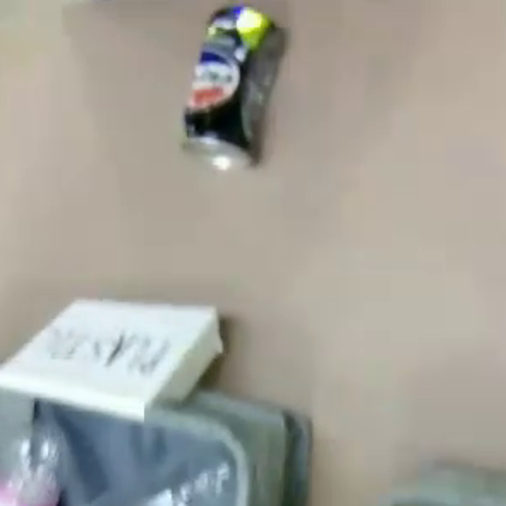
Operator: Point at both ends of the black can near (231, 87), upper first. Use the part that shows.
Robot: (252, 7) and (211, 166)
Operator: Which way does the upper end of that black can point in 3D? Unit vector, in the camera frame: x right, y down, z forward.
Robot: (0.23, -0.96, 0.13)
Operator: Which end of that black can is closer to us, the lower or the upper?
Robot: The lower end.
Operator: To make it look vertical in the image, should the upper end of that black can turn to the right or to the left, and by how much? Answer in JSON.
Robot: {"turn": "left", "degrees": 15}
